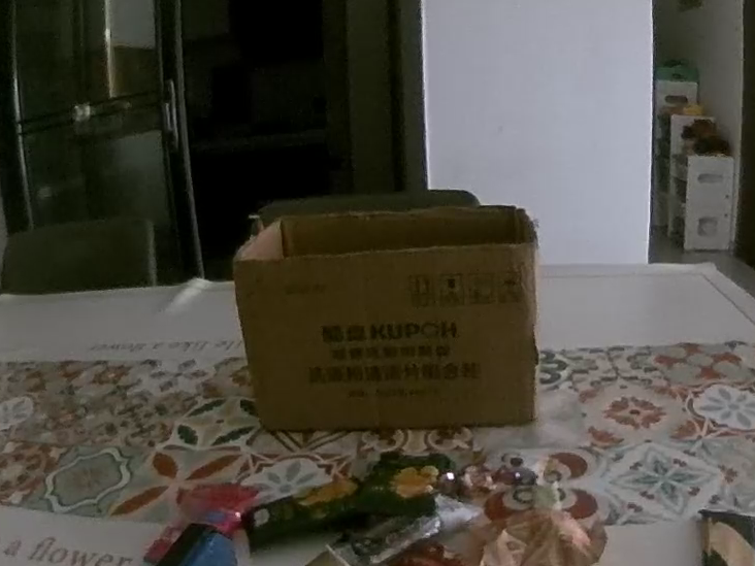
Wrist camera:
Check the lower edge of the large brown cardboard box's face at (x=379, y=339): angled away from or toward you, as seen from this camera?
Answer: Away.
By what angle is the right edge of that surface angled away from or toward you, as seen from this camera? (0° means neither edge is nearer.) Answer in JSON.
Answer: {"direction": "toward", "degrees": 8}
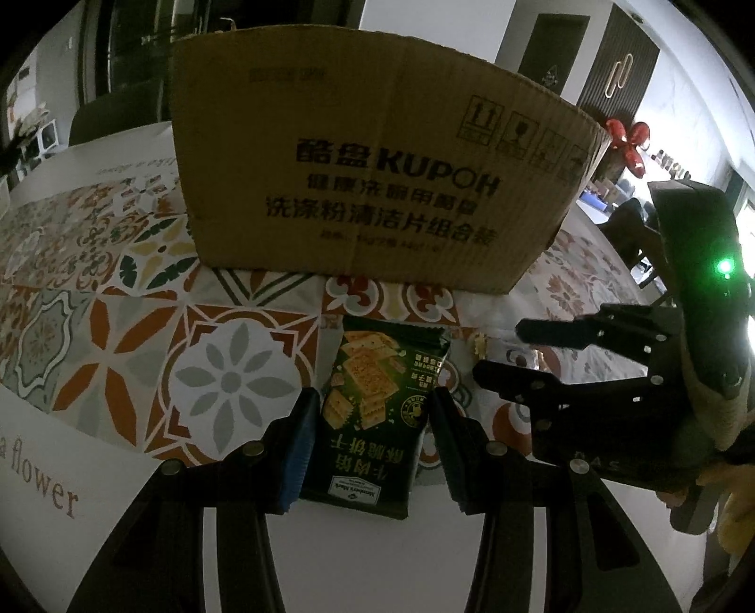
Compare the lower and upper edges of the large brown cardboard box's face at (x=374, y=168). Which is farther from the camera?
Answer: Lower.
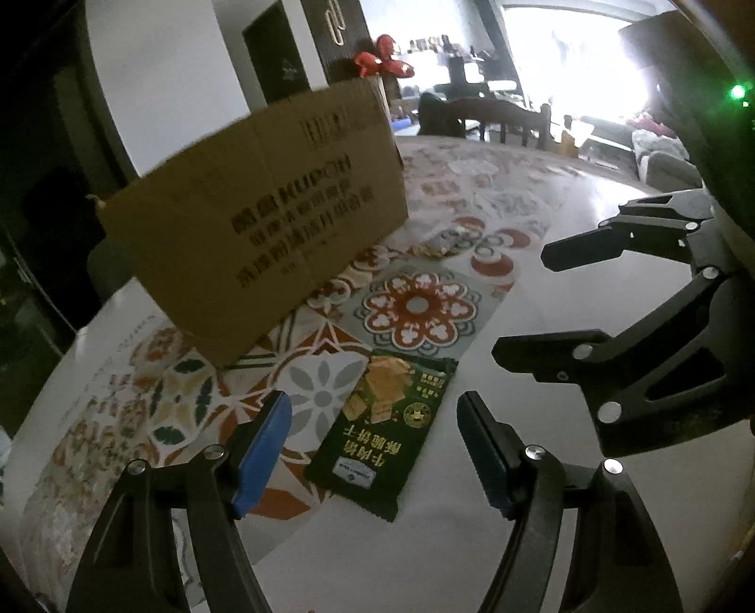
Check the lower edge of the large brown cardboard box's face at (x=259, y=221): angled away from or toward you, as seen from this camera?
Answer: Away.
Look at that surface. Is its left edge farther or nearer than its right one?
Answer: Nearer.
